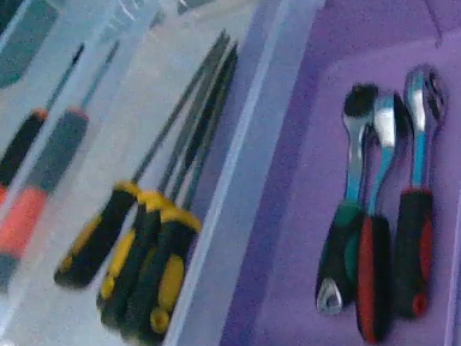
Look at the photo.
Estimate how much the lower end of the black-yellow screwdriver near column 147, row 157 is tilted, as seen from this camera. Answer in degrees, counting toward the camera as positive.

22

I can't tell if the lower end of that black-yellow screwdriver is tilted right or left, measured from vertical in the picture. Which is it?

Left.

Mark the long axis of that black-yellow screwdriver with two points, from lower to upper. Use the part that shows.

column 67, row 288 and column 224, row 35

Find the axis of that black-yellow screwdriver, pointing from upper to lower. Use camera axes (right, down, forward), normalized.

x=-0.42, y=0.82, z=-0.39

